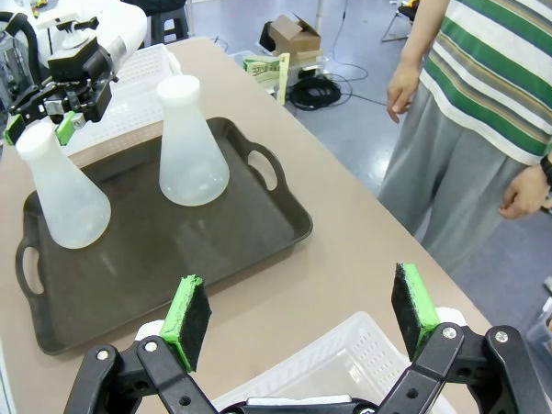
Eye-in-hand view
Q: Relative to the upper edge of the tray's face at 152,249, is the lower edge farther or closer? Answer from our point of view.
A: Closer
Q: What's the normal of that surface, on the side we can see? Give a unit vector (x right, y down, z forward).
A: (0.02, -0.62, -0.78)
